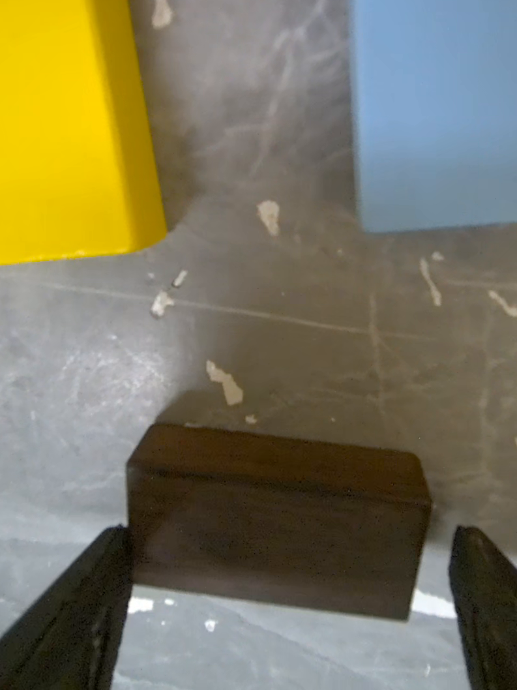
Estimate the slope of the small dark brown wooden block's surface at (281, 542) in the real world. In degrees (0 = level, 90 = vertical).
0 deg
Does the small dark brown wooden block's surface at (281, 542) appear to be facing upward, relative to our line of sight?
no
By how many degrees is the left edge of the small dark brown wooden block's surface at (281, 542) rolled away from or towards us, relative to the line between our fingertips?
4 deg away
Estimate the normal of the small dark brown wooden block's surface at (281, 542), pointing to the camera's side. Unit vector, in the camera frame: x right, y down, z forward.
[-0.12, 0.40, -0.91]
